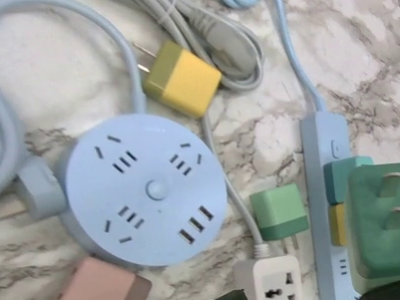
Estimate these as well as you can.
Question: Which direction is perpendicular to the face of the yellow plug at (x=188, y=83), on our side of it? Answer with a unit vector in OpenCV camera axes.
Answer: (0.27, -0.01, -0.96)

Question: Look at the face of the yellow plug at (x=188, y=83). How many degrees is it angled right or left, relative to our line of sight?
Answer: 15° right

